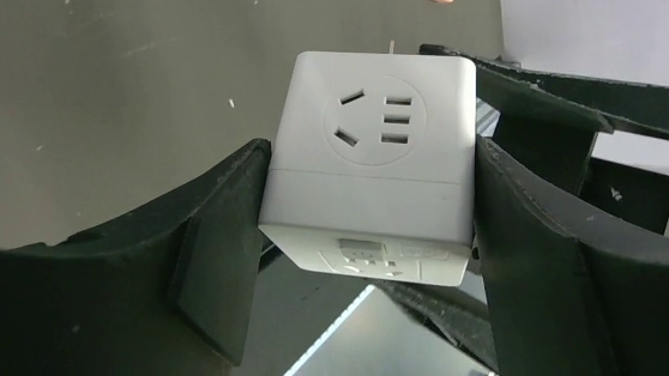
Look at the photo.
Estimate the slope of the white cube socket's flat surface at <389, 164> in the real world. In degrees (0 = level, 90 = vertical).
66°.
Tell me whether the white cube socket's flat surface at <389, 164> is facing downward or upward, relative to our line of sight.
Up.
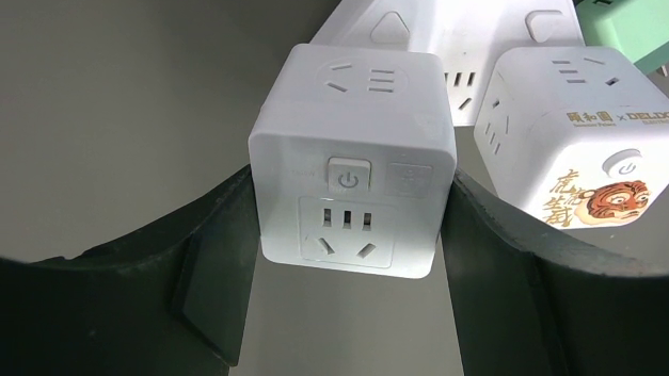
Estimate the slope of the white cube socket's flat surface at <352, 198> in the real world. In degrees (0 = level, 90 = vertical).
12°.
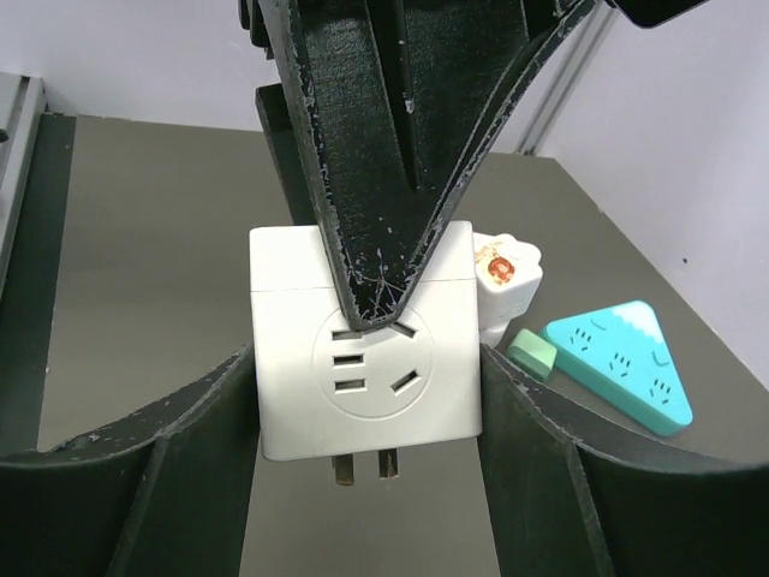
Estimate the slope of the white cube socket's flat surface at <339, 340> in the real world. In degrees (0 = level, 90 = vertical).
47°.
